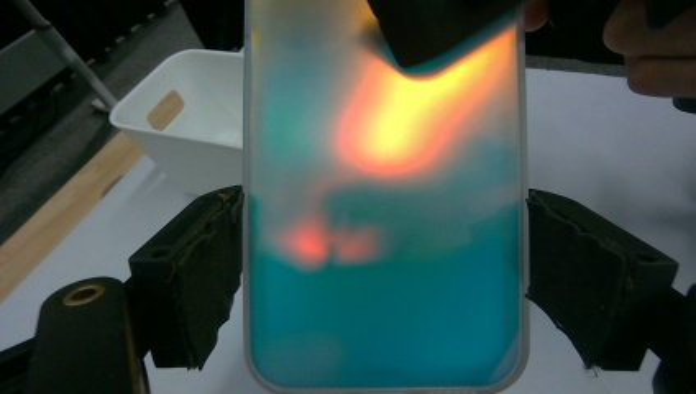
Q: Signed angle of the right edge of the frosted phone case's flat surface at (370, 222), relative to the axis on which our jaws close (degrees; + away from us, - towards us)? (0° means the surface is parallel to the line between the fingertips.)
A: -2
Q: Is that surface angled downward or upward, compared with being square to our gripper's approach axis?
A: up
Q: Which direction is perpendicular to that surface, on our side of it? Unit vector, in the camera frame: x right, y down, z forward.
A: x=-0.03, y=-0.13, z=-0.99
